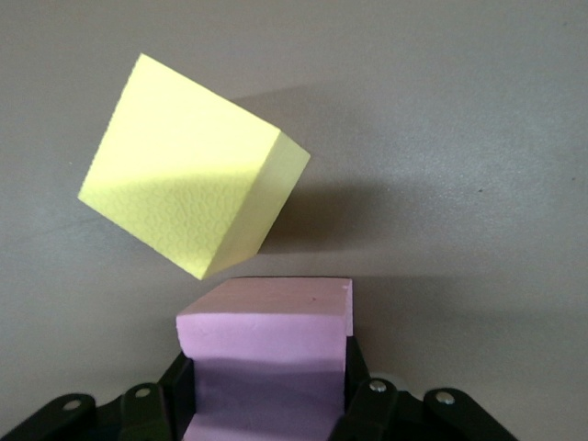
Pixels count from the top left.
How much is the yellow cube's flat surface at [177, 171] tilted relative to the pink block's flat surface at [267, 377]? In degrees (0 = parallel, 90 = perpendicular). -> 4 deg
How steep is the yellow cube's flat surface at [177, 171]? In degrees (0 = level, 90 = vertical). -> 1 deg
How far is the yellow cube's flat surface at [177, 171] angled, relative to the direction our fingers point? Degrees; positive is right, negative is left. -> -11
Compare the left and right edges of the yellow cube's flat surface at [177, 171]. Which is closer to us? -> The right edge
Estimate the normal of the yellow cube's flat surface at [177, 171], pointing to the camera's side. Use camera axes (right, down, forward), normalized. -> (-0.19, 0.06, -0.98)
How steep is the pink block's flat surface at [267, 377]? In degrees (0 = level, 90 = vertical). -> 5 deg
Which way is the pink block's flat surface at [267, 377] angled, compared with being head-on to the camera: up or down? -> Down
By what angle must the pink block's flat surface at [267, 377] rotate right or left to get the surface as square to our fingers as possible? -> Turn it 9 deg right
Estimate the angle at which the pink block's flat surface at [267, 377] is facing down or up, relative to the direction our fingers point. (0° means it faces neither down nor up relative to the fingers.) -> 0 deg
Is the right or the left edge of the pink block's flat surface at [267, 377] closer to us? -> The right edge
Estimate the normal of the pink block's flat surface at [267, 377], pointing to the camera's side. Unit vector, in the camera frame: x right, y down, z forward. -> (-0.15, 0.12, -0.98)
